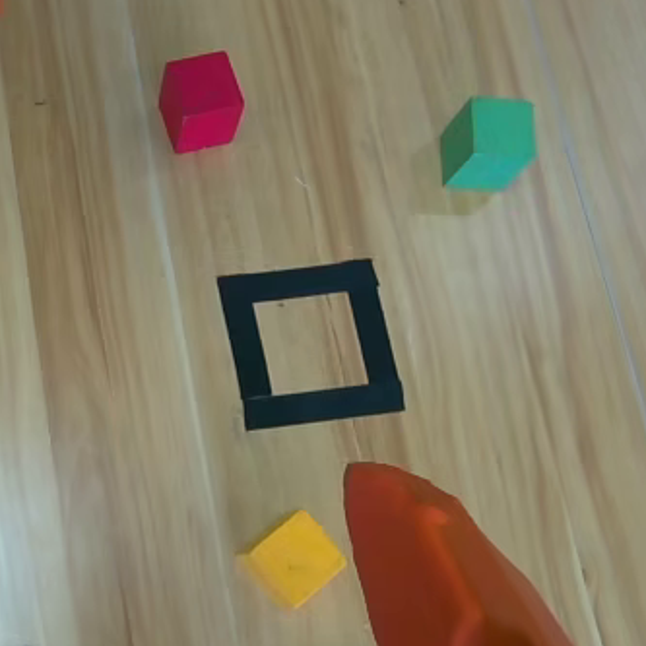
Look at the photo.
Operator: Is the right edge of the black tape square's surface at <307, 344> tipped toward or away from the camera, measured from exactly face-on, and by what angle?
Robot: Away from the camera by 17 degrees
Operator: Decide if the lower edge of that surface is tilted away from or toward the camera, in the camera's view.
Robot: Toward the camera
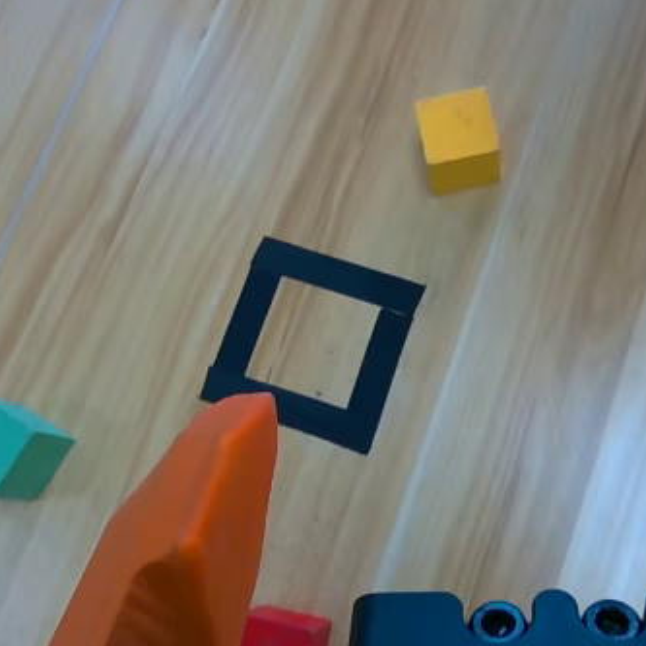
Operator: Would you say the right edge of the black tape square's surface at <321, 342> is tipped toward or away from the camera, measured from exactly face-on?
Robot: Toward the camera
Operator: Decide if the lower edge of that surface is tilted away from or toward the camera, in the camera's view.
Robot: Toward the camera
